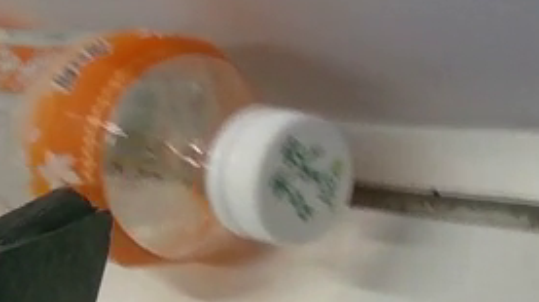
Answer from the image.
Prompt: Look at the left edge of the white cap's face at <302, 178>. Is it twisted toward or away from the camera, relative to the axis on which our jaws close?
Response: toward

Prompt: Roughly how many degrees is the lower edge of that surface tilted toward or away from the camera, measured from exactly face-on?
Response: 13° away

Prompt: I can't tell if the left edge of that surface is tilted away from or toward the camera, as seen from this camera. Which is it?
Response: toward

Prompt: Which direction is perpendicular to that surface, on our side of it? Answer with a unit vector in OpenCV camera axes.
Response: x=0.51, y=0.17, z=-0.84

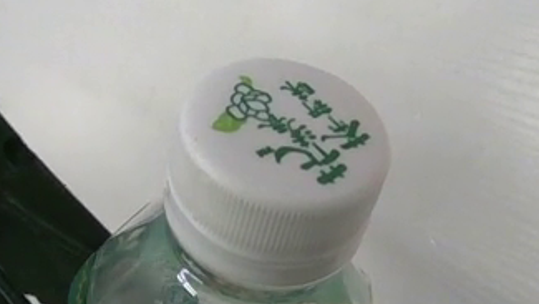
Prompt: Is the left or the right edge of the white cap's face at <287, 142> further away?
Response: right

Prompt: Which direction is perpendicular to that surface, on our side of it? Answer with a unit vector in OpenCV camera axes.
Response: x=0.12, y=-0.70, z=-0.71

